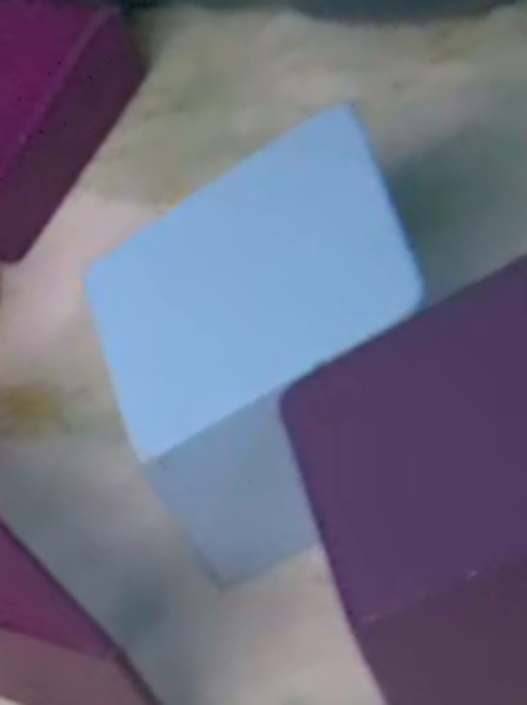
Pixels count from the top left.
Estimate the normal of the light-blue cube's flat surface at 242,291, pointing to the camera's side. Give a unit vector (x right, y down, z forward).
x=-0.27, y=-0.53, z=-0.80

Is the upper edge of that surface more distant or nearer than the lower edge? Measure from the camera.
More distant.

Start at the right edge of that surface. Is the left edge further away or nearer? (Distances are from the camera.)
Further away.

